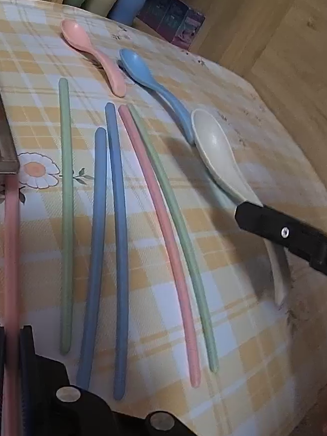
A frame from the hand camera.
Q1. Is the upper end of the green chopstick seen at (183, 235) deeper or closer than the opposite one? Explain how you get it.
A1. Ends: upper (128, 104); lower (214, 372)
Axis, lower to upper (right, down, forward): [-0.28, -0.84, 0.47]
Result: Deeper

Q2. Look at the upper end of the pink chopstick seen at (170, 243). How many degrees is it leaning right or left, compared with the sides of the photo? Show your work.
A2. Ends: upper (121, 105); lower (196, 387)
Result: 15° left

